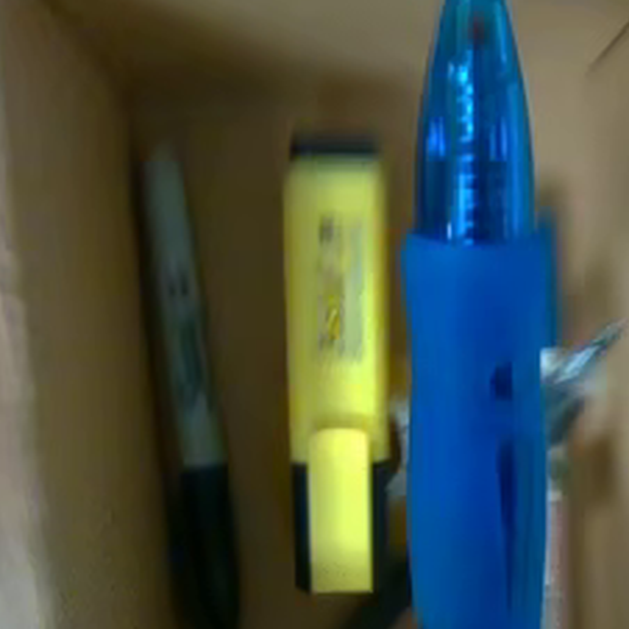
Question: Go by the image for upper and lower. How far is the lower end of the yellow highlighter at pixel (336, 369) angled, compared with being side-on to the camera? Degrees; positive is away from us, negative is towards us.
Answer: 0

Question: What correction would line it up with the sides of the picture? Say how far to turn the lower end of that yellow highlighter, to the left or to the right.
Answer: Turn it 1° left.

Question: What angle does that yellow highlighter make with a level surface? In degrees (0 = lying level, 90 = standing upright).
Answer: 2°.

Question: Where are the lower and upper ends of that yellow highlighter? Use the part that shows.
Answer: (342, 592) and (331, 138)

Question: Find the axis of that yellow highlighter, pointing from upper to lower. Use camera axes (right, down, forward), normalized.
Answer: [0.01, 1.00, -0.07]

